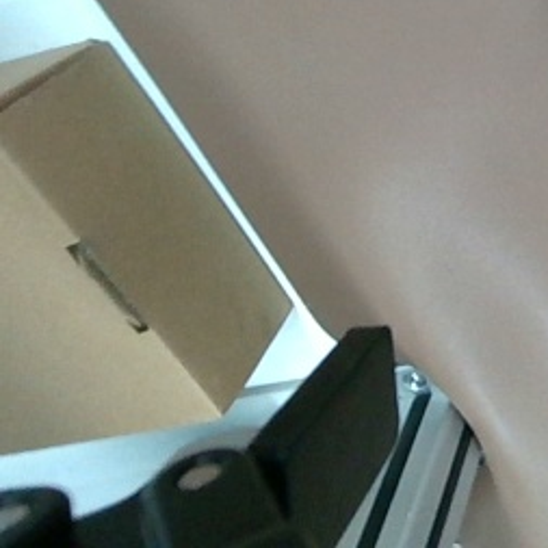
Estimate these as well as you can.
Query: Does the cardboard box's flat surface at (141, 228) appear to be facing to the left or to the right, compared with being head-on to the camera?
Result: right
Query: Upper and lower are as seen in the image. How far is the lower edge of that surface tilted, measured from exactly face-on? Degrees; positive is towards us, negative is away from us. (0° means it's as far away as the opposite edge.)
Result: 3
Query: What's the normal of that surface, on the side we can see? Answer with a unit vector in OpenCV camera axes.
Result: x=0.72, y=-0.01, z=-0.69
